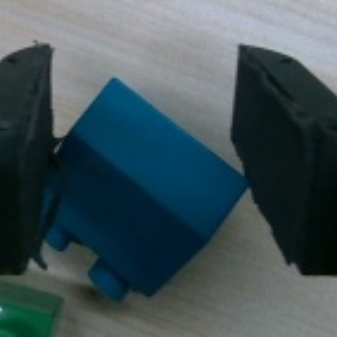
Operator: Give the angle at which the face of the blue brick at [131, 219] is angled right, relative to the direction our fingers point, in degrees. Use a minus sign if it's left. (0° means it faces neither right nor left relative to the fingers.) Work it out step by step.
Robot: Normal (right, down, forward): [-0.23, 0.31, -0.92]
Fingers: [-0.12, -0.51, 0.85]
Result: -22
